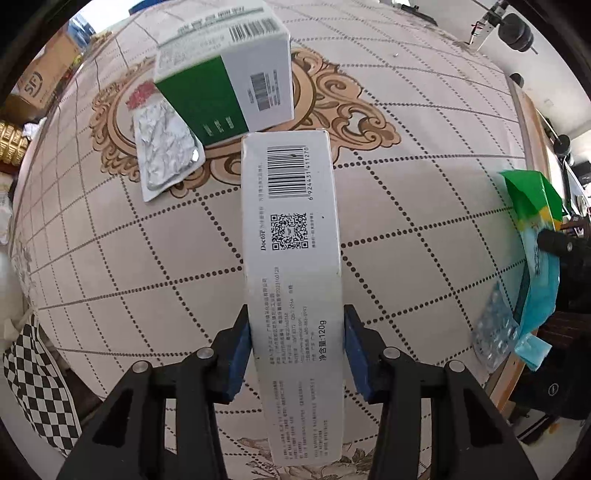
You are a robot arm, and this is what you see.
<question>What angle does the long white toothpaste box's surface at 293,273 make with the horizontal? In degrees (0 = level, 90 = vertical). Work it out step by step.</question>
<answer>Normal (right, down, forward): (0.03, -0.11, -0.99)
Up: (-0.03, -0.11, -0.99)
Result: 3 degrees</answer>
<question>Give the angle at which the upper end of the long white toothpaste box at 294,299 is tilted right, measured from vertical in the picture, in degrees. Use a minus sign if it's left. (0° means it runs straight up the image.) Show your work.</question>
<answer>Ends: upper 285,130; lower 305,465
Result: -3</answer>
